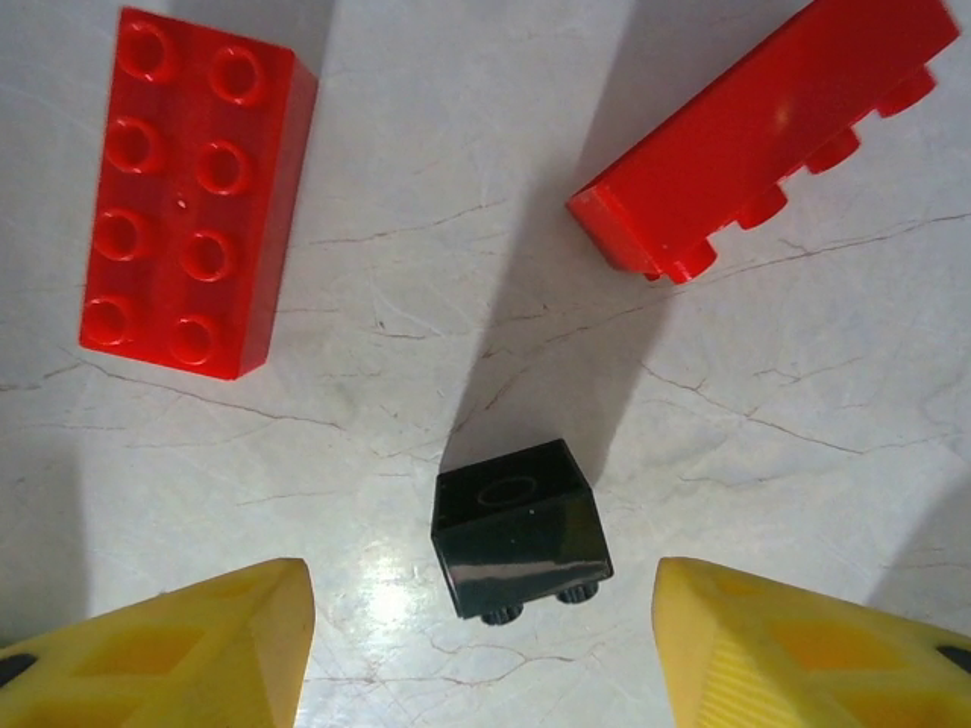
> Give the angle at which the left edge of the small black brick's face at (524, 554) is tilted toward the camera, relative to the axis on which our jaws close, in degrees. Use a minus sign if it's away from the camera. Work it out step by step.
Normal (right, down, forward): x=0.00, y=0.09, z=-1.00
Line between the fingertips: x=1.00, y=-0.01, z=0.01
Result: -1
